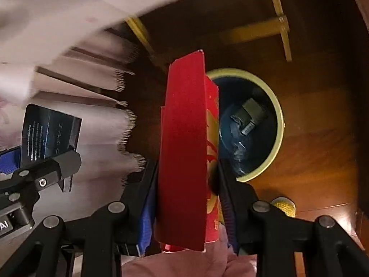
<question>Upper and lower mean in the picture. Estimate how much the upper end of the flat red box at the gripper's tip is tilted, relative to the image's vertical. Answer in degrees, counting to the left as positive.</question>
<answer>-3</answer>
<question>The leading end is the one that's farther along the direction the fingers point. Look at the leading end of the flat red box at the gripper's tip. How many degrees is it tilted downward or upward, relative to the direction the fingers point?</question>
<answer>50 degrees up</answer>
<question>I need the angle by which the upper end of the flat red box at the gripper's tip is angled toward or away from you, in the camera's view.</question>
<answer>16 degrees away</answer>
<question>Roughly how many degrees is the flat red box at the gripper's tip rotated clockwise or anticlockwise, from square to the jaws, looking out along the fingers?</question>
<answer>3 degrees clockwise</answer>
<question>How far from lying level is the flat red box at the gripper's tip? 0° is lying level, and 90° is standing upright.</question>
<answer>18 degrees</answer>
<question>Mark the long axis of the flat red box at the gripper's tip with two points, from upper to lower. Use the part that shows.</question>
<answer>column 192, row 49 and column 181, row 253</answer>
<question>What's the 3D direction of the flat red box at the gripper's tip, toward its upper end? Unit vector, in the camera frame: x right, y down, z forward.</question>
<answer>(0.06, -0.96, 0.28)</answer>
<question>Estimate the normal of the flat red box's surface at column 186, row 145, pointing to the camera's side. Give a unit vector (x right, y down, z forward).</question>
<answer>(-0.42, -0.28, -0.86)</answer>
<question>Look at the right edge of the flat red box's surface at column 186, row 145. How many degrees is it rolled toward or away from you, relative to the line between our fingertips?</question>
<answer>24 degrees toward</answer>
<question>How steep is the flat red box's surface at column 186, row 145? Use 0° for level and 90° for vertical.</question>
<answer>19 degrees</answer>
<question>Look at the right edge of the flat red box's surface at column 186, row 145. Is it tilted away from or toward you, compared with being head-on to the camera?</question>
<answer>toward</answer>
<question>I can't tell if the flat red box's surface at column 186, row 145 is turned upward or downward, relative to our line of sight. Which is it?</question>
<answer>up</answer>
